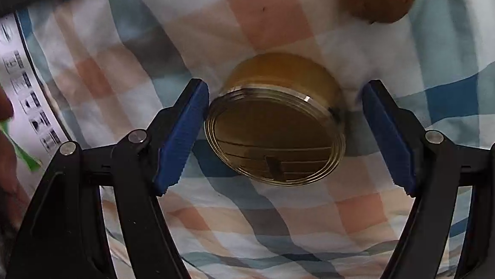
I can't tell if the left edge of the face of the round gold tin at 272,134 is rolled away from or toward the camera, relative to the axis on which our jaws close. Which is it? away
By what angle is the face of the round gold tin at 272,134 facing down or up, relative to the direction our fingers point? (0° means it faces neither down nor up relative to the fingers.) 3 degrees down
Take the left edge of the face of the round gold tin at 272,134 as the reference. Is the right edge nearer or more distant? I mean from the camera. nearer
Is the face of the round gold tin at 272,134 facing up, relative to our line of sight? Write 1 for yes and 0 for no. 0
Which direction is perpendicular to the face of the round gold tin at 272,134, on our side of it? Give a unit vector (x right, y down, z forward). (-0.29, 0.69, -0.66)
